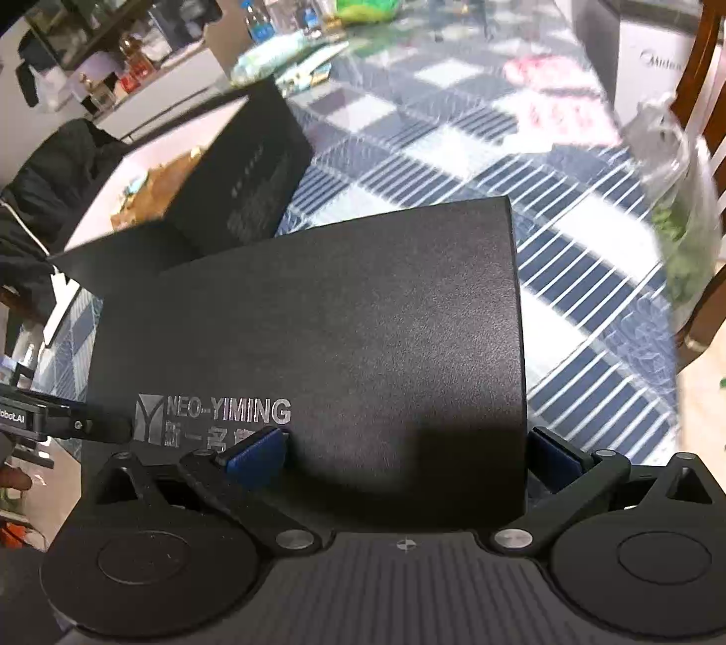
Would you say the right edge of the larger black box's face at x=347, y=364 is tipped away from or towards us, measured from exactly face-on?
Towards us
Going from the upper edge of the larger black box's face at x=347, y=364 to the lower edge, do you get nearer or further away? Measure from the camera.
Nearer
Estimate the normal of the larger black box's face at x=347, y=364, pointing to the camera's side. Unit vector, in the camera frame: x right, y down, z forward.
x=-0.40, y=-0.31, z=-0.86
